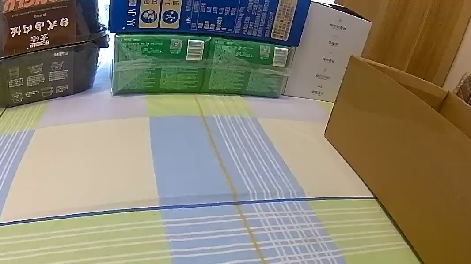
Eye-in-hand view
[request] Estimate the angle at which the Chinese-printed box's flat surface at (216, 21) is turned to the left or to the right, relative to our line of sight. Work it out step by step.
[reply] Normal (right, down, forward): x=0.29, y=0.48, z=-0.83
Result: 14° right
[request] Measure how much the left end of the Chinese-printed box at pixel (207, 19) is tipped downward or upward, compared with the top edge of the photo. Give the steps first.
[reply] Ends: left (108, 20); right (305, 32)
Result: 3° up
